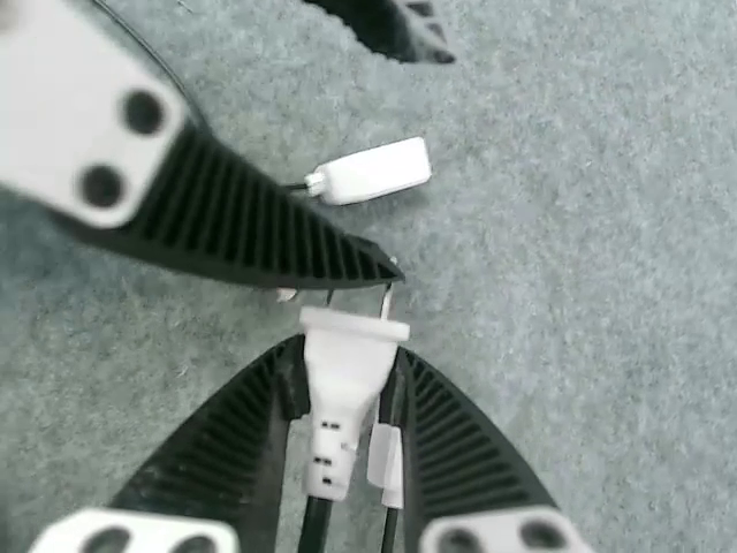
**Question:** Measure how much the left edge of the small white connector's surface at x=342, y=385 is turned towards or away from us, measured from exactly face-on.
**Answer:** 1 degree towards

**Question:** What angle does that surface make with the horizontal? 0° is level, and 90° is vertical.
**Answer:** 17 degrees

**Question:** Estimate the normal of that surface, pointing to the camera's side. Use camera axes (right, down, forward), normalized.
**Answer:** x=0.06, y=0.03, z=-1.00

